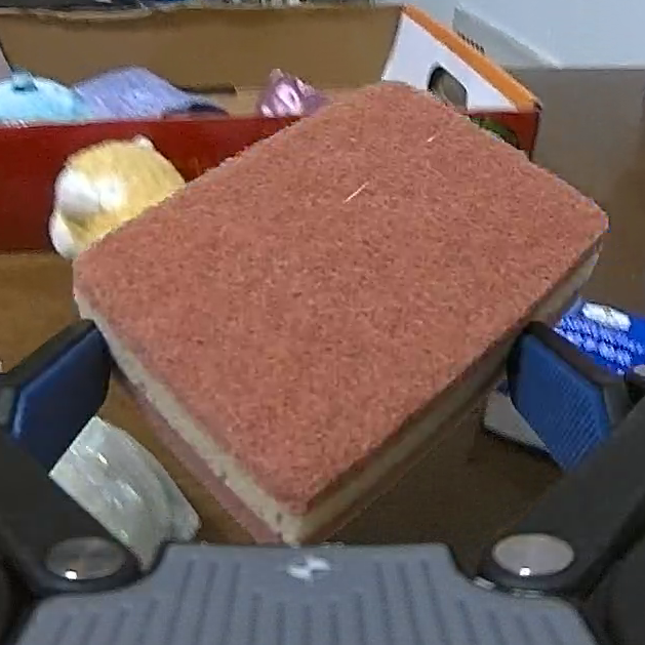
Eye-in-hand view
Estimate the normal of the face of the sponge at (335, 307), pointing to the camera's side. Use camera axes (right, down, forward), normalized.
x=0.07, y=-0.59, z=-0.80

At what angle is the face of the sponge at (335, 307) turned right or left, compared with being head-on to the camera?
right by 6 deg

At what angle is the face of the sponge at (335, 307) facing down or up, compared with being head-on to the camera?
up by 38 deg

